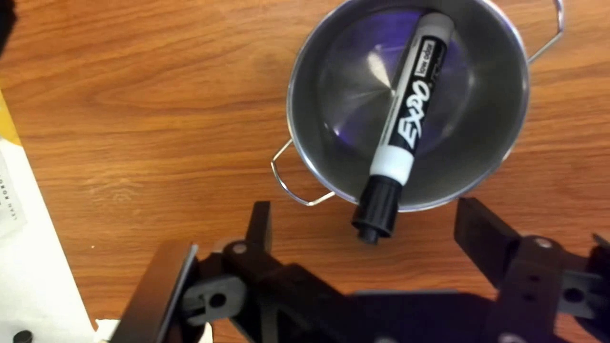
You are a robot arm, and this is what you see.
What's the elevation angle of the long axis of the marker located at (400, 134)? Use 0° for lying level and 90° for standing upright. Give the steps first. Ends: upper (440, 13); lower (366, 242)
Axis, lower to upper (right, down, forward): x=0.36, y=-0.88, z=0.32
Up: x=-0.19, y=0.30, z=-0.94
Result: 39°
